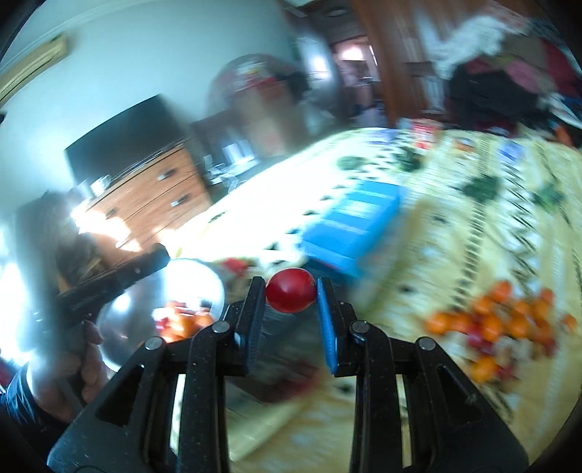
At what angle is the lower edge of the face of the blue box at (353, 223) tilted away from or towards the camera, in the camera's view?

towards by 54 degrees

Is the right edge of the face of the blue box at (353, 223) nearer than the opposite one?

yes

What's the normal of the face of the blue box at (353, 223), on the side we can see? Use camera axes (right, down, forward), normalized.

(-0.26, -0.77, -0.58)

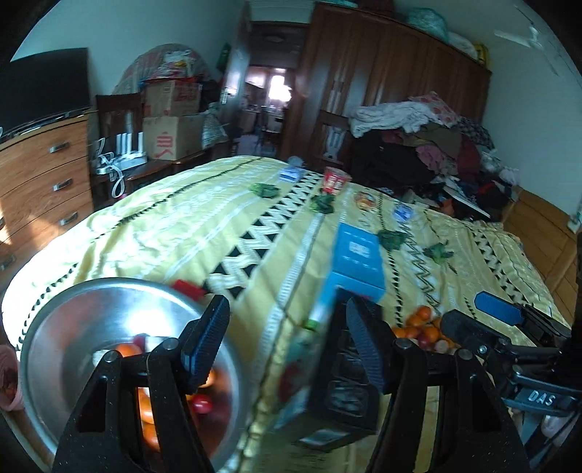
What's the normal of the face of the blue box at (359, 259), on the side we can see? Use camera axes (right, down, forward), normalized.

(0.26, -0.83, -0.50)

